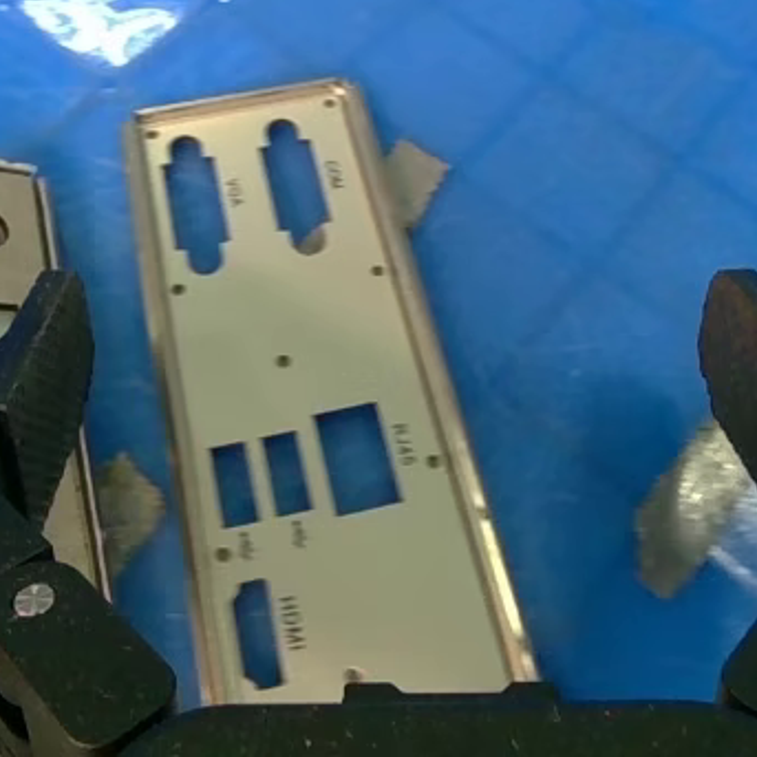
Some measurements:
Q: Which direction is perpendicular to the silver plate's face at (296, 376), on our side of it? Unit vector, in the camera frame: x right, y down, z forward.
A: x=0.08, y=-0.35, z=-0.93
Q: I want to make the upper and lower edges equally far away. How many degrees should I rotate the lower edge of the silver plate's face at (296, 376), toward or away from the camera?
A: Turn it 21 deg away from the camera
